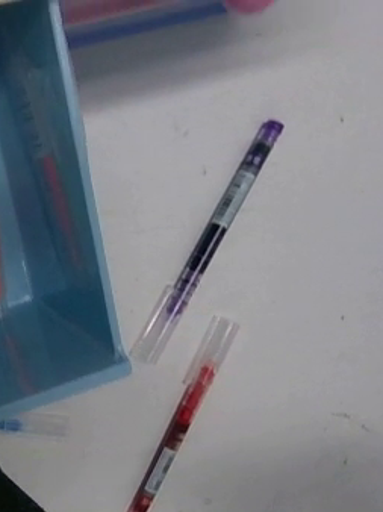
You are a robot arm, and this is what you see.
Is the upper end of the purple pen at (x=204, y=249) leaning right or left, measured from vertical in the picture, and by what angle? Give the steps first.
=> Ends: upper (x=278, y=121); lower (x=140, y=361)
Result: Right by 30°
